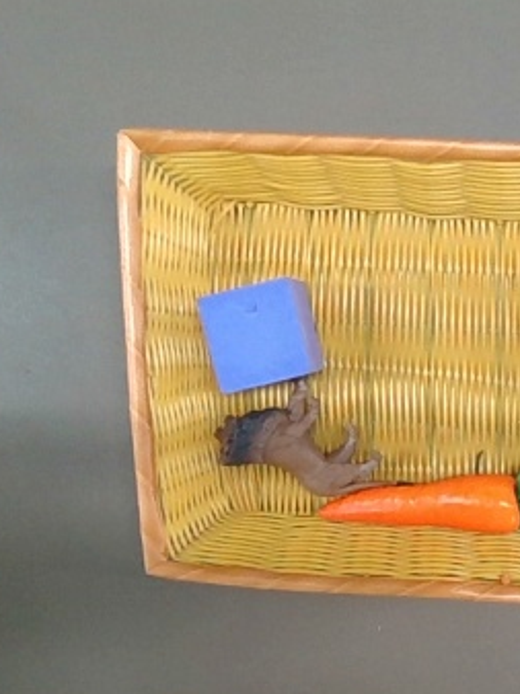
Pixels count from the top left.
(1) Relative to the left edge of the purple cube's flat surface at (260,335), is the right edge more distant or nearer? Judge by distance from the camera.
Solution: nearer
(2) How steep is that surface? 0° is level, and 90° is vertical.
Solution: 4 deg
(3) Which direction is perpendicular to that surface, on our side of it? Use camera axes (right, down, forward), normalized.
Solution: [-0.24, -0.02, -0.97]
